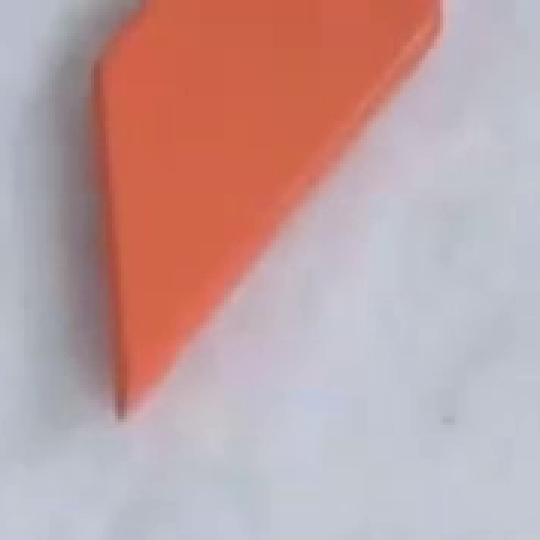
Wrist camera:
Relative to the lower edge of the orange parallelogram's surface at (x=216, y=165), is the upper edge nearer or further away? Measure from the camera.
further away
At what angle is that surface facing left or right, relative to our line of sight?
3° right
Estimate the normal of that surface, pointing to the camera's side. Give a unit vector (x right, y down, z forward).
[0.10, -0.22, -0.97]
